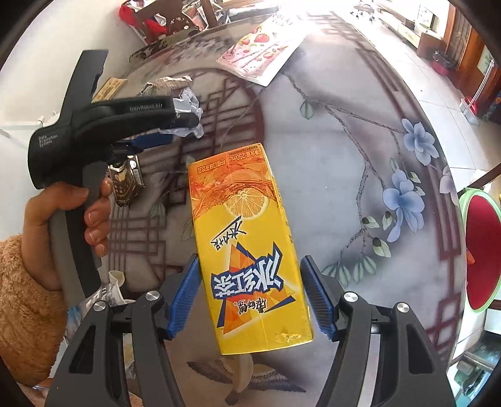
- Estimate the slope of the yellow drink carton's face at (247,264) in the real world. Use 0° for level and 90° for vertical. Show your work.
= Normal (right, down, forward): x=-0.18, y=-0.38, z=-0.91
Up: x=-0.27, y=-0.28, z=-0.92
Result: 8 deg
